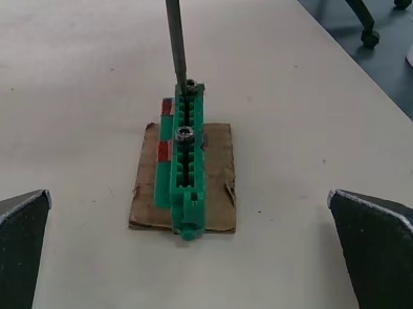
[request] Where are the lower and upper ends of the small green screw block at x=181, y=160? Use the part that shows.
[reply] x=181, y=240 and x=182, y=80
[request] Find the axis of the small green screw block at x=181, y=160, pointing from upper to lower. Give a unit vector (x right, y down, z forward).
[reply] [0.03, 0.84, -0.55]
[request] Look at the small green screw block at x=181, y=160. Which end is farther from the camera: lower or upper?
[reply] upper
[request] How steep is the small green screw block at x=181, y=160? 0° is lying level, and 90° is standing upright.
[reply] 13 degrees
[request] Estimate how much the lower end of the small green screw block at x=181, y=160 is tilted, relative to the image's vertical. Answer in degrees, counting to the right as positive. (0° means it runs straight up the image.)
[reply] 0
